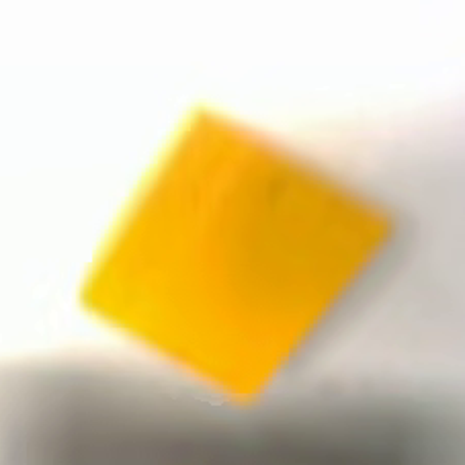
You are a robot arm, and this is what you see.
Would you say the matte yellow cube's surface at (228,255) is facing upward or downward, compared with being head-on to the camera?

down

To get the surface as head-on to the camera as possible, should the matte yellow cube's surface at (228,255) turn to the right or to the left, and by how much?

turn it 6° left

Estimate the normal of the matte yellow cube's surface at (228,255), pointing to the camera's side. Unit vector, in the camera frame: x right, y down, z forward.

[0.11, 0.16, -0.98]

